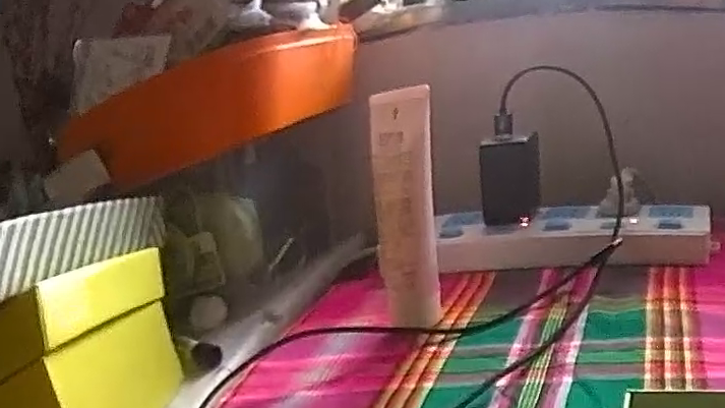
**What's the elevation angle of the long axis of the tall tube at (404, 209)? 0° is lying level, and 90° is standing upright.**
84°

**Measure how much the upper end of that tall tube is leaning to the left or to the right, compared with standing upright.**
Right by 2°

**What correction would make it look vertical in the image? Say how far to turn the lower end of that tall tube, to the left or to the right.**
Turn it left by 4°

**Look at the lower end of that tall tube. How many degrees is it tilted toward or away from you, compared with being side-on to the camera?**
Away by 8°

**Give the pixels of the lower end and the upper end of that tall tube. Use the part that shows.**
(419, 330) and (400, 88)

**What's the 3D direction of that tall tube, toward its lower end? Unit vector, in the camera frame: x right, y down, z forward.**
(0.16, 0.98, 0.11)

